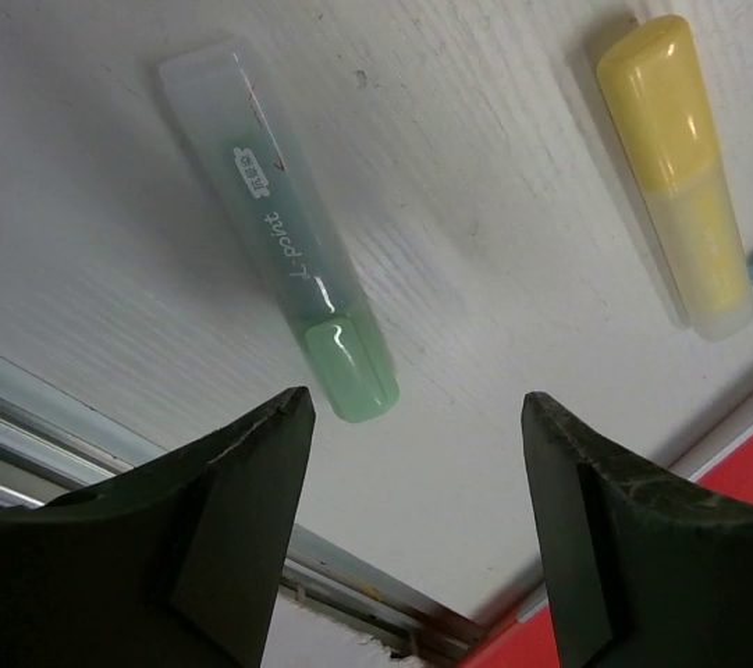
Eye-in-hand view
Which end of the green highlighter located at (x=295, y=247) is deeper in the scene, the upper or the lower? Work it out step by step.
Ends: upper (x=195, y=50); lower (x=381, y=414)
Axis, lower to upper (right, down, forward): [-0.36, -0.77, -0.53]
Result: lower
